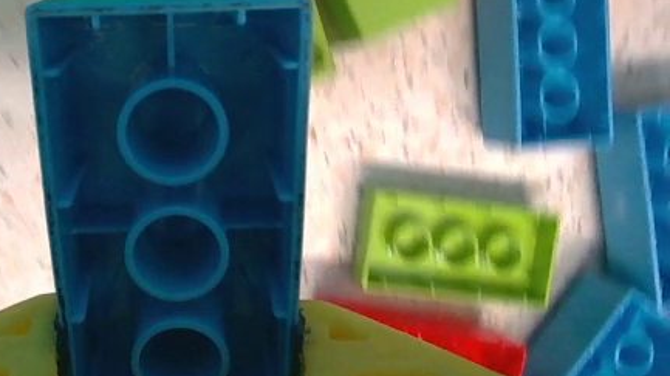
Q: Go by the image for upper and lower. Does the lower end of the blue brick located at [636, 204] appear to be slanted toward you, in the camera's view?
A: no
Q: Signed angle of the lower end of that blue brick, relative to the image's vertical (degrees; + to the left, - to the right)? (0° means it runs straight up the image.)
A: -1
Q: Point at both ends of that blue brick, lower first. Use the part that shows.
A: [637, 305] and [635, 107]
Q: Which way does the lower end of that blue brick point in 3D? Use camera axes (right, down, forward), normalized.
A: [0.04, 0.97, 0.22]
